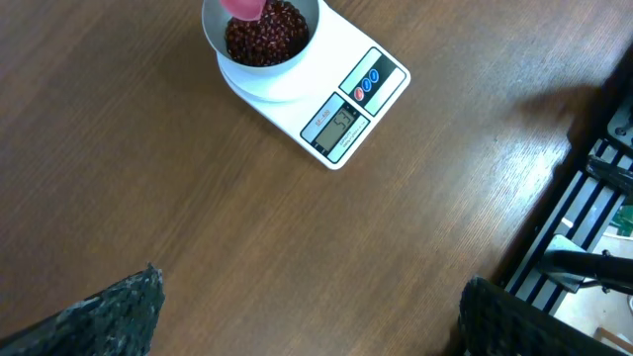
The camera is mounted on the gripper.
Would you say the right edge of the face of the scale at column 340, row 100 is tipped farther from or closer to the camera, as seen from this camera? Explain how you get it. Normal (right, down, forward): (0.09, -0.04, -0.99)
Result: farther from the camera
